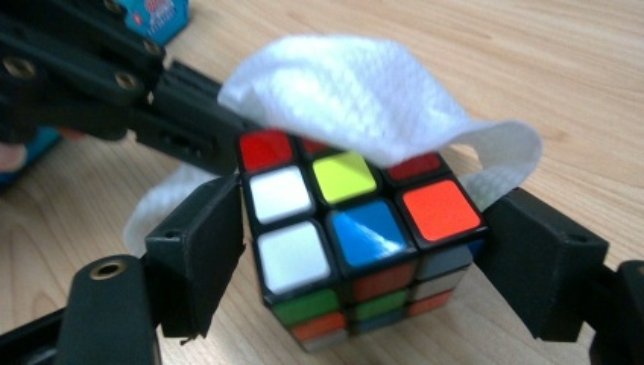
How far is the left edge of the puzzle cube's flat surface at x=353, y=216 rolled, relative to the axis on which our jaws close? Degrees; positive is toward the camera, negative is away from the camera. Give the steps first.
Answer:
Normal (right, down, forward): x=-0.03, y=-0.57, z=-0.82
Line between the fingertips: x=1.00, y=0.01, z=0.01
Result: -2
